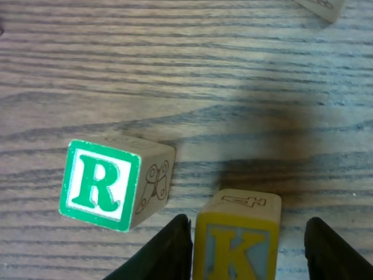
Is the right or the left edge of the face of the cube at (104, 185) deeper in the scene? the left edge
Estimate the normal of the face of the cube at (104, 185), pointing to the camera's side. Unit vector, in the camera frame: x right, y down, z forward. x=-0.36, y=0.05, z=-0.93
